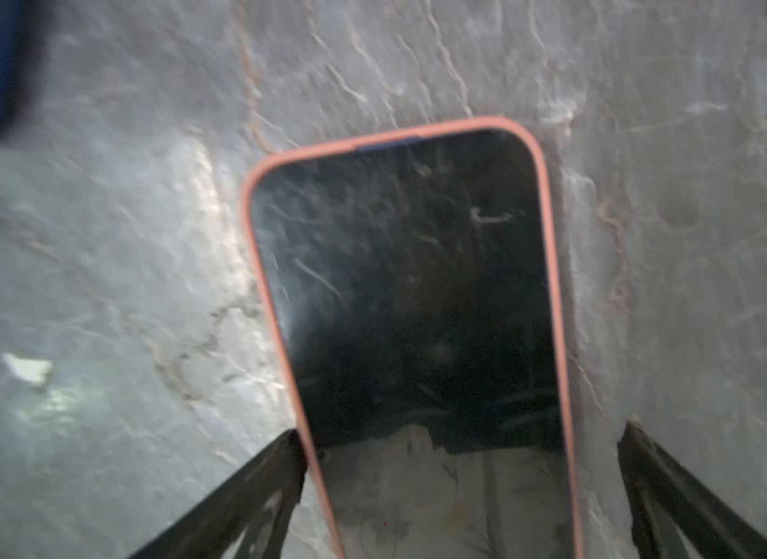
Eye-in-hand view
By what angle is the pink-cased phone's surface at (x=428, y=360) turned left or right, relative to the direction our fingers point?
Right by 4°
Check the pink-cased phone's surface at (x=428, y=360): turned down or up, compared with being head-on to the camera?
Down
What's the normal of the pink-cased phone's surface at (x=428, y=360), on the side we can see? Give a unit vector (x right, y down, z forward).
[-0.15, 0.23, -0.96]
